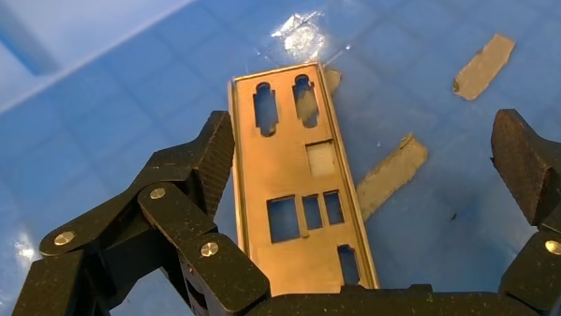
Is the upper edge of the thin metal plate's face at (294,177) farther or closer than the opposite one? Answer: farther
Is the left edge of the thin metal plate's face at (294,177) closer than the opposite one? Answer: no
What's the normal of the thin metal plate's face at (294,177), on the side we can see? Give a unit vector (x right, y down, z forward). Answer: [-0.19, -0.46, -0.86]
